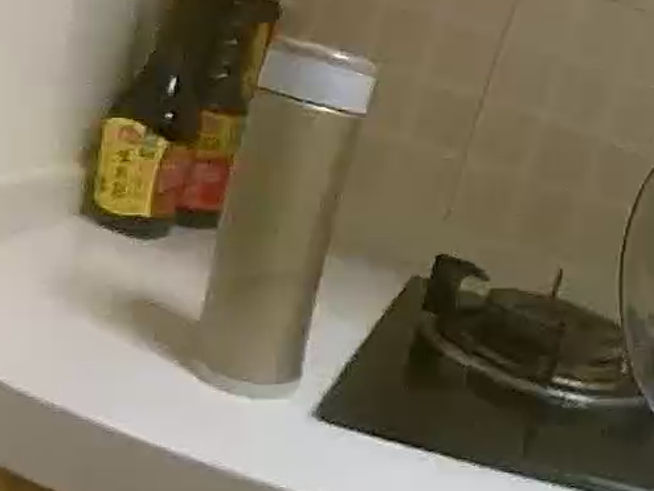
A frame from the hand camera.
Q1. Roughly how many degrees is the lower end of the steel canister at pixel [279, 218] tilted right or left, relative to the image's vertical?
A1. 14° left

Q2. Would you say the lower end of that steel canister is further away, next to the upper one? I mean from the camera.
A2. yep

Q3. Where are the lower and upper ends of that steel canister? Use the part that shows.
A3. [242, 393] and [331, 47]

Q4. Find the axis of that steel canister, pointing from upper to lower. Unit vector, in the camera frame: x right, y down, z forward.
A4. x=-0.26, y=0.95, z=0.19

